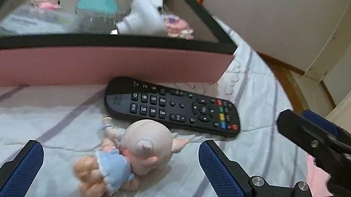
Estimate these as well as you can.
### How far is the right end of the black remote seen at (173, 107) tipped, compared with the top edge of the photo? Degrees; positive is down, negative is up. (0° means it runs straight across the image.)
12

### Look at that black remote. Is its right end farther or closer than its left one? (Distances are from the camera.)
farther

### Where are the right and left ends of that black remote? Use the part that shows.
(241, 122) and (105, 92)

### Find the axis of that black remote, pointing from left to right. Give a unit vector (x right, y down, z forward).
(0.92, 0.21, 0.34)

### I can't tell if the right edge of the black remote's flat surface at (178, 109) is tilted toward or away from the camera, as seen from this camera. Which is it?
away

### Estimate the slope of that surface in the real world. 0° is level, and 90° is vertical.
5°

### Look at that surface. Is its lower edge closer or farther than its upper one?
closer

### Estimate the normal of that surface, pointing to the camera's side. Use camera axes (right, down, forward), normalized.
(0.40, -0.51, -0.76)

